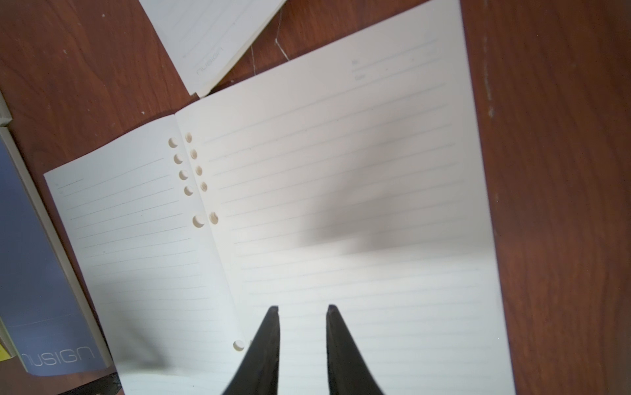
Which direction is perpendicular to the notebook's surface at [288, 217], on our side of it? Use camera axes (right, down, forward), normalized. [-0.22, 0.22, -0.95]
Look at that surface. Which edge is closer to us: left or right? Right.
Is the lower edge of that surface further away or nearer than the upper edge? Further away.
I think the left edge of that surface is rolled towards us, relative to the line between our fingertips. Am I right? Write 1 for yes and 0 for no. 0
